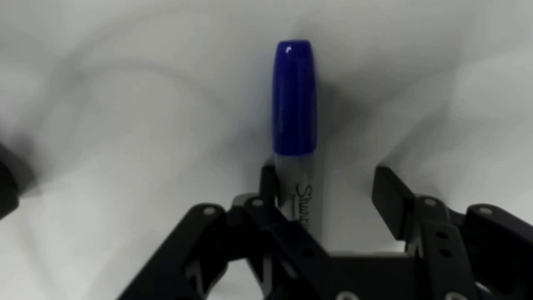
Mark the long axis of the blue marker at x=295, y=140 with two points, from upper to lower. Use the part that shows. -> x=292, y=40 and x=299, y=239
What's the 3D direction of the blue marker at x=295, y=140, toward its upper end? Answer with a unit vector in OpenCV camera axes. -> x=-0.07, y=-0.92, z=-0.39
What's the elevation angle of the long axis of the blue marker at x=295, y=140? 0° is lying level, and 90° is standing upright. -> 1 deg
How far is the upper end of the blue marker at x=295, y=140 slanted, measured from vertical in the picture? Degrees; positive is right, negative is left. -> -2
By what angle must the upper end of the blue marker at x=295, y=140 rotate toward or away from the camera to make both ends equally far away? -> turn it 24 deg away from the camera
